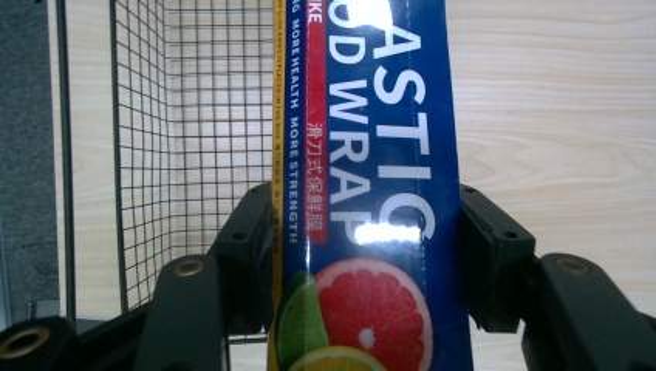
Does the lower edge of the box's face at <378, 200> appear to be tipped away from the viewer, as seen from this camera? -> no
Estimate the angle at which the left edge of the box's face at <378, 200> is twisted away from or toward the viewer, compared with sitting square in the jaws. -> 8 degrees toward the viewer
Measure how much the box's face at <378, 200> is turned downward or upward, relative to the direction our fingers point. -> 29 degrees upward
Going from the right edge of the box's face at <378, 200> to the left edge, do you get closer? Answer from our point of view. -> yes
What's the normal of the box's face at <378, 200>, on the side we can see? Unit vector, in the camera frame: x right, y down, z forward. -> (0.14, -0.20, -0.97)
